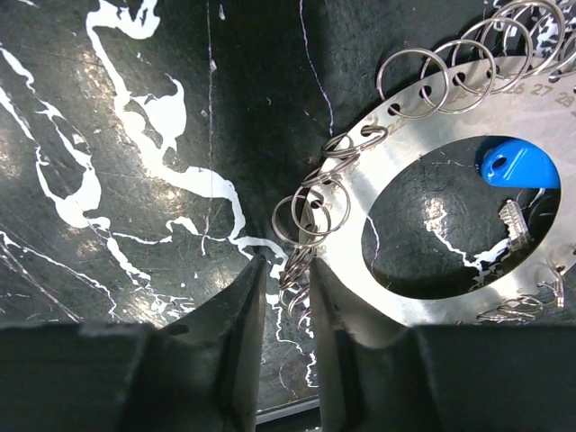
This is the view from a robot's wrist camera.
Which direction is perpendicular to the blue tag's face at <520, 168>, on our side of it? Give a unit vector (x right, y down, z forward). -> (0.10, 0.58, -0.81)
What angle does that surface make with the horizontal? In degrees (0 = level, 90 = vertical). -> 2 degrees
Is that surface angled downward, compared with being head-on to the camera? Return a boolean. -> True
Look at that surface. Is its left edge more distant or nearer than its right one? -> Nearer
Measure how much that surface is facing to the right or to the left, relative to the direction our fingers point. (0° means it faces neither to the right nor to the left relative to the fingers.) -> 6 degrees right
